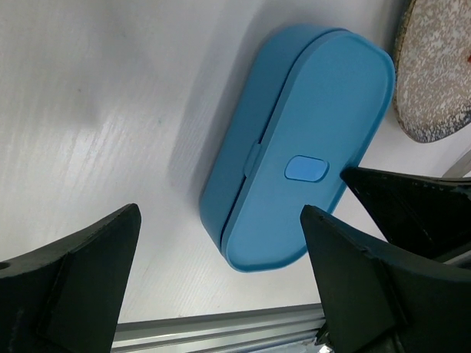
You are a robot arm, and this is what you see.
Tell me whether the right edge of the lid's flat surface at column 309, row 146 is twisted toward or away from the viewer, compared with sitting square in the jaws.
Away from the viewer.
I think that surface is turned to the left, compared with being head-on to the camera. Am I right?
Nope.
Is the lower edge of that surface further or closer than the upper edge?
Further.
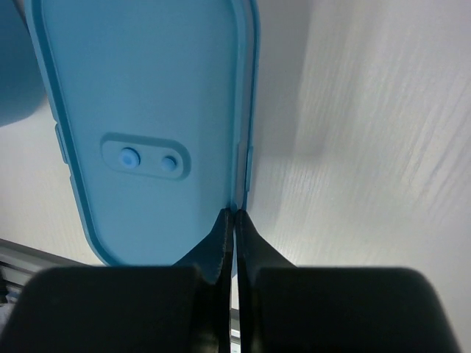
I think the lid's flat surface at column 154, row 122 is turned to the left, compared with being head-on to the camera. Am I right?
Yep.
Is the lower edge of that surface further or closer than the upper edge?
Further.
